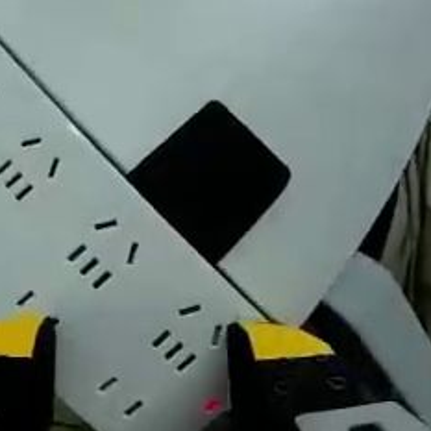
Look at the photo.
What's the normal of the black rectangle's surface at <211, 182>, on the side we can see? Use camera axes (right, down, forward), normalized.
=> x=0.27, y=-0.18, z=-0.95
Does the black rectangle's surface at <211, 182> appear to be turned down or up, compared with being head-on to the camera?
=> up
